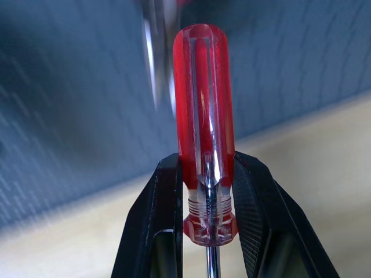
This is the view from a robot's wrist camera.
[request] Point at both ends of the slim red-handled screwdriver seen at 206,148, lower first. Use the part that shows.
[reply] 214,277 and 198,24
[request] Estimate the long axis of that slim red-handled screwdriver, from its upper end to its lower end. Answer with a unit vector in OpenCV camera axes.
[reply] [0.07, 1.00, 0.05]
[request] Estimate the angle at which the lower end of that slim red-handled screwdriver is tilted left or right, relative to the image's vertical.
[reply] 4 degrees right
